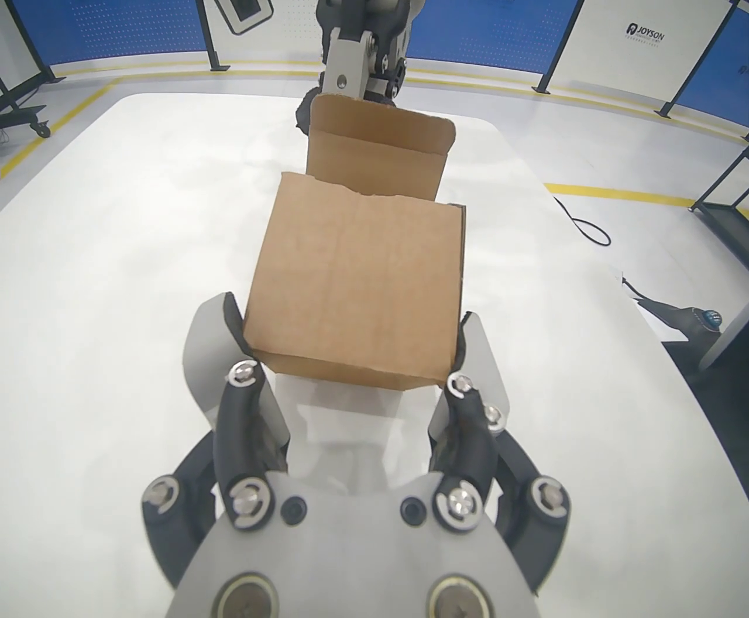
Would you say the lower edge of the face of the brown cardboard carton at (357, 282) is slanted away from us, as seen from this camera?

No.

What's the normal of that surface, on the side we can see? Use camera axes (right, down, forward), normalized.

(0.11, -0.35, -0.93)

